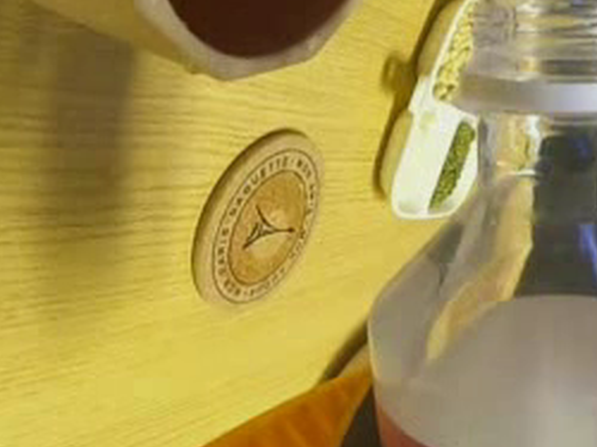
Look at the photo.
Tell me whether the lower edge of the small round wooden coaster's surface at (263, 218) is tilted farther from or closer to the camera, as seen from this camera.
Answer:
farther
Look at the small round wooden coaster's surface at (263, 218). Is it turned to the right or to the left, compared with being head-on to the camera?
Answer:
right
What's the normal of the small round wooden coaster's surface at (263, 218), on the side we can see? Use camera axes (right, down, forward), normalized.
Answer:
x=0.83, y=0.28, z=-0.48
